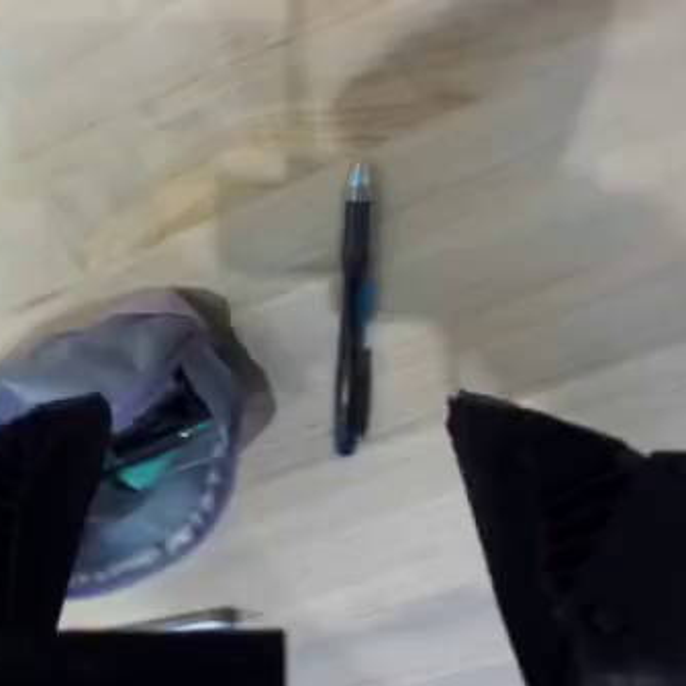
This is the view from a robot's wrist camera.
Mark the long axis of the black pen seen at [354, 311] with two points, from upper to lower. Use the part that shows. [359, 164] and [350, 454]
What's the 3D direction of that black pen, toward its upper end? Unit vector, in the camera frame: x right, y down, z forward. x=0.02, y=-0.93, z=-0.36
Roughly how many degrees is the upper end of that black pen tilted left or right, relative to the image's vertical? Right by 2°.
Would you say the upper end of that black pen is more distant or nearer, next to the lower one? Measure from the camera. Nearer.
